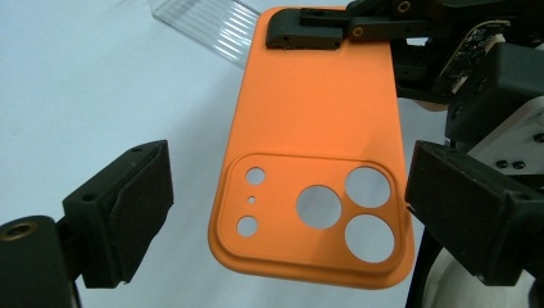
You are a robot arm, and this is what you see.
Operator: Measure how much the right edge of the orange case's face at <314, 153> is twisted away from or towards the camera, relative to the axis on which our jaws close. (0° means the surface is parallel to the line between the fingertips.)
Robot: towards the camera by 1°
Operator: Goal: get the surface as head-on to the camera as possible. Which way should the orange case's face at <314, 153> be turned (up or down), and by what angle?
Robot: turn it down by 29°
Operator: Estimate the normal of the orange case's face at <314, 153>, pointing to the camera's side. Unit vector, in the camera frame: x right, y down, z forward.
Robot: (-0.02, -0.48, -0.88)
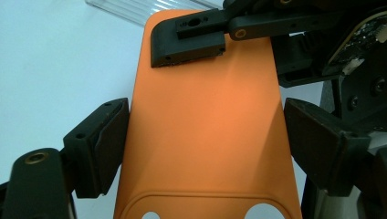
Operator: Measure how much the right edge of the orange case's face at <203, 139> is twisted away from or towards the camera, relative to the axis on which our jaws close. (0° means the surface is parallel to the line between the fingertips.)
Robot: away from the camera by 2°
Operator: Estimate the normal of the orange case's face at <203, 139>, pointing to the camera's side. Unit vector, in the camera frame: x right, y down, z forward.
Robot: (0.03, -0.36, -0.93)
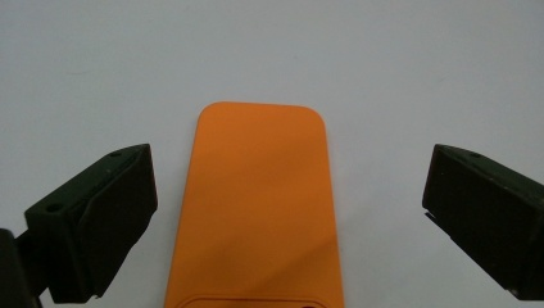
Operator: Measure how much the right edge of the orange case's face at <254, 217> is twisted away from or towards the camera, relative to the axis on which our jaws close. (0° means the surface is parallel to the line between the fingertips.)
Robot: away from the camera by 4°
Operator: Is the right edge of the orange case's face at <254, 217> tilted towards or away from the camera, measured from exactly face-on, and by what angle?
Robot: away from the camera by 1°
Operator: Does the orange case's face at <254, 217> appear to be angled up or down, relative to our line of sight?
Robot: up
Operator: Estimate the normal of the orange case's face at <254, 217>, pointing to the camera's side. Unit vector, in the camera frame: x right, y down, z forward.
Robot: (0.08, -0.51, -0.86)
